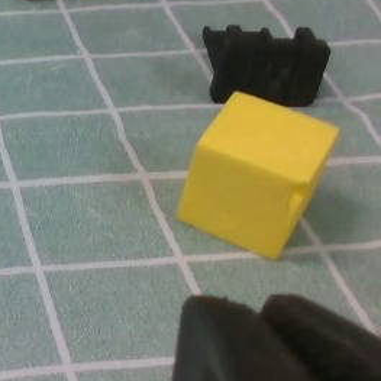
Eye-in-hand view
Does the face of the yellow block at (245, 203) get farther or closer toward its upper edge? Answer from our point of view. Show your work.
Normal (right, down, forward): (-0.38, 0.56, -0.73)
Result: closer

